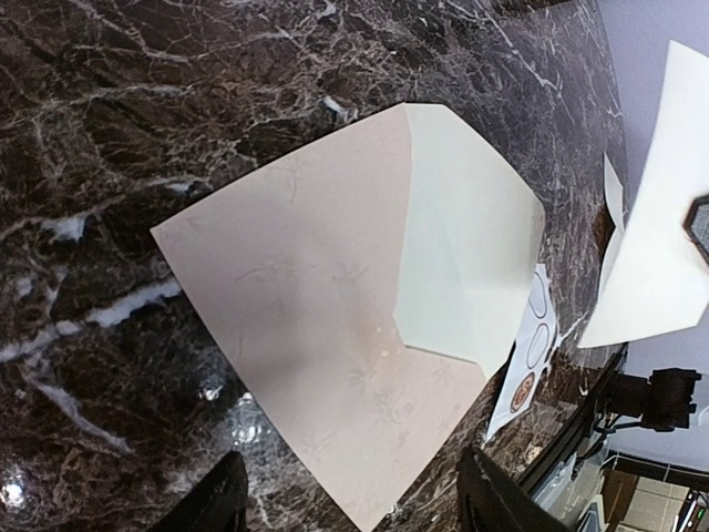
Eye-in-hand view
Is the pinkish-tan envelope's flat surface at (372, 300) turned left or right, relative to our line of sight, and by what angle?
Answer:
right by 43°
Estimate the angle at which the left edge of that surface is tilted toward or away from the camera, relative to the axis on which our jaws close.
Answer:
toward the camera by 39°
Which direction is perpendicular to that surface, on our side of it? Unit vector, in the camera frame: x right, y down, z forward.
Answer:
[0.64, 0.05, -0.76]
